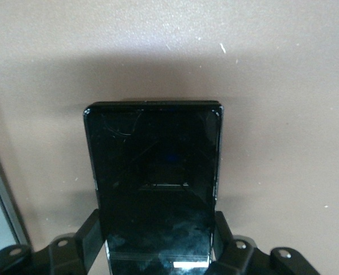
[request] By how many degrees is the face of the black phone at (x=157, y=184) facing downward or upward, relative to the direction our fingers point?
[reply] Downward by 12 degrees
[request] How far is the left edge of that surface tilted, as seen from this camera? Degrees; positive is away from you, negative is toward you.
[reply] 6
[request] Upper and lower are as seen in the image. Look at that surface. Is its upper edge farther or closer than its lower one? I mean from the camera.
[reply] Closer
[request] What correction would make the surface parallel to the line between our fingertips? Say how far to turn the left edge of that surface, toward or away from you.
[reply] Turn it toward me by 2 degrees
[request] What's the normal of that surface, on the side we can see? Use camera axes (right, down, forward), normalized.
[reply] x=-0.04, y=0.32, z=-0.95
